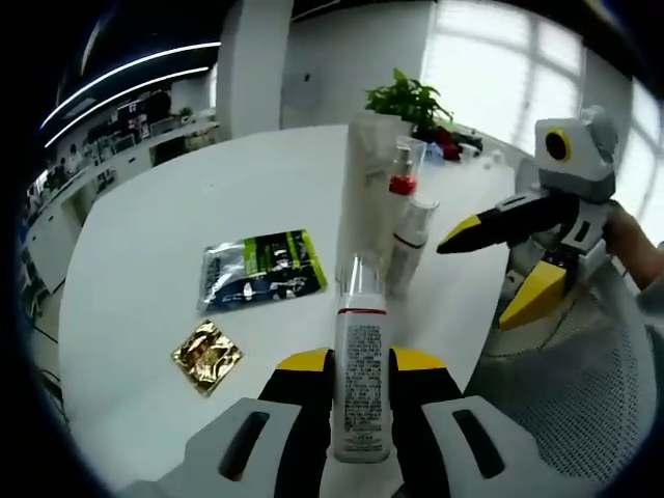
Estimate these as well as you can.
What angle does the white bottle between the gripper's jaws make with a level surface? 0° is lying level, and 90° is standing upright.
9°
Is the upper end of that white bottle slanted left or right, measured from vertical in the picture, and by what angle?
Left by 1°
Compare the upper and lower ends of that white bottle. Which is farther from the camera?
Upper
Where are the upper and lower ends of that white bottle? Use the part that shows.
(359, 254) and (362, 462)
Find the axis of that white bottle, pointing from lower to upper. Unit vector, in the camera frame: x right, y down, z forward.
x=0.06, y=-0.75, z=0.65
